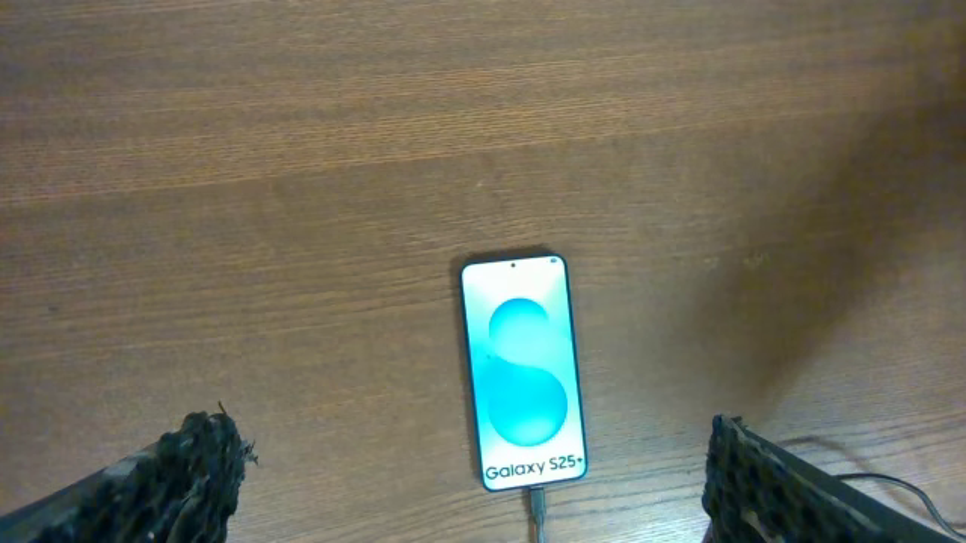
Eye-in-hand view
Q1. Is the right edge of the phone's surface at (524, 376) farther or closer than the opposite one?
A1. farther

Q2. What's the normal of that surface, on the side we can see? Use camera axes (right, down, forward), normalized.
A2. (0.10, -0.03, -1.00)

